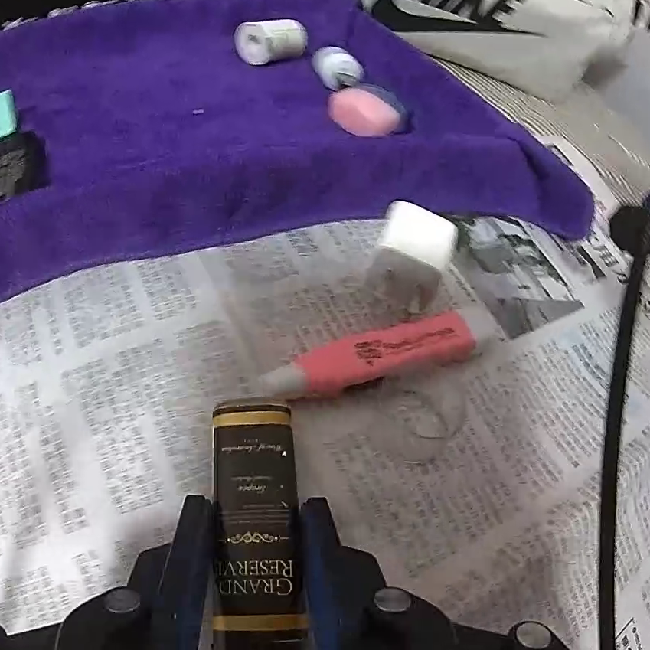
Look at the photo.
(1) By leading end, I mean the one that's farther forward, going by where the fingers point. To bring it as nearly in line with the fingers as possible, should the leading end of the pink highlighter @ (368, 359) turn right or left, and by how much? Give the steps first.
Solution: Ends: right (474, 329); left (261, 389)
Axis, left to right (right, down, forward): (0.90, -0.22, 0.38)
Fingers: (-0.16, -0.13, 0.98)
Result: Turn it left by 74 degrees.
